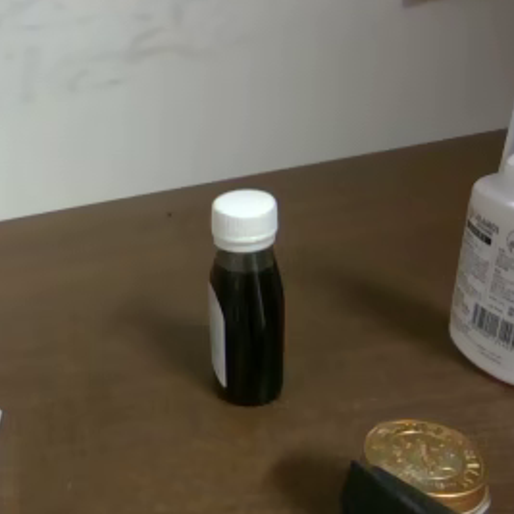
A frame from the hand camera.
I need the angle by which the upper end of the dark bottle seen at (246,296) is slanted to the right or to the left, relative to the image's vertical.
2 degrees left
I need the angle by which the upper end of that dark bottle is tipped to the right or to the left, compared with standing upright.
1 degree left
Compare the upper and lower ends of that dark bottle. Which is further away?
Lower
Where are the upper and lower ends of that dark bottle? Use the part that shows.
(242,189) and (250,405)
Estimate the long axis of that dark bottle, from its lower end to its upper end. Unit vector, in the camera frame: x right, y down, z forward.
[-0.03, -0.91, -0.42]
